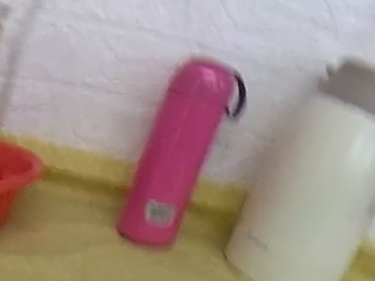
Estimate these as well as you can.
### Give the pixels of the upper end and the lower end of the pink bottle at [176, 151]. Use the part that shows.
[218, 62] and [139, 243]

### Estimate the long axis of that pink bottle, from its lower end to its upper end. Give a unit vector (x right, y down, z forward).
x=0.37, y=-0.93, z=-0.07

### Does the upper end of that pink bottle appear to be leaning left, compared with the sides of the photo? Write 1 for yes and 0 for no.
0

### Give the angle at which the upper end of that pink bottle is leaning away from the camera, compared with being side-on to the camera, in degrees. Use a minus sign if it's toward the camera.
-6

